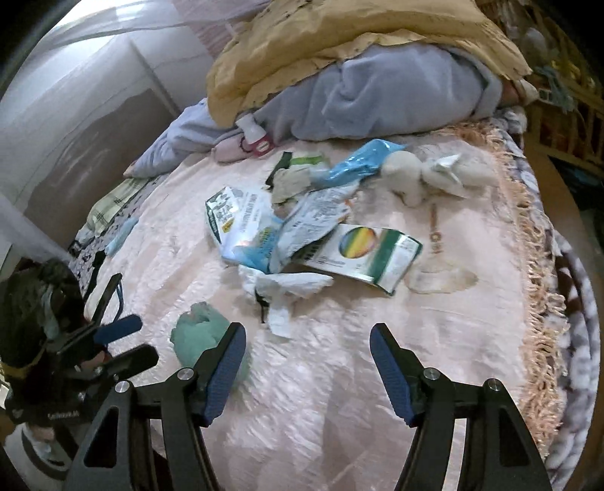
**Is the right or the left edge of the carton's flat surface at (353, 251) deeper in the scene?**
the left edge

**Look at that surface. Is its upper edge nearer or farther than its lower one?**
farther

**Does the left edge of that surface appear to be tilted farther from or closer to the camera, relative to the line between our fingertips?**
farther from the camera

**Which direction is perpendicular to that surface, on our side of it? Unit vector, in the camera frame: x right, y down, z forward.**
[-0.51, -0.60, -0.62]

